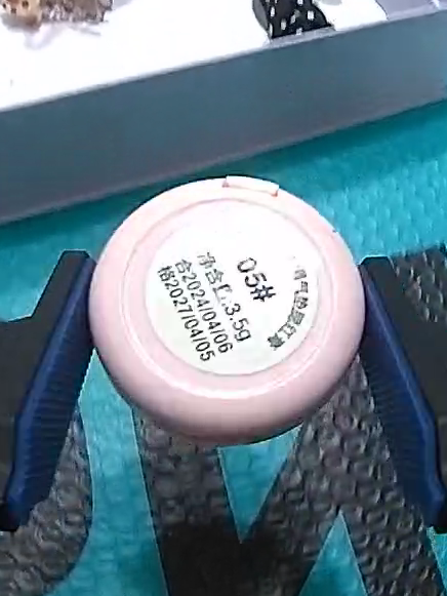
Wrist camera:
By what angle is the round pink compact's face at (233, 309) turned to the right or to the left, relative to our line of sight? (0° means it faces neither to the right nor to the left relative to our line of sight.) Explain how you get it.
Normal (right, down, forward): x=0.04, y=-0.36, z=-0.93
Result: To the right by 3°.
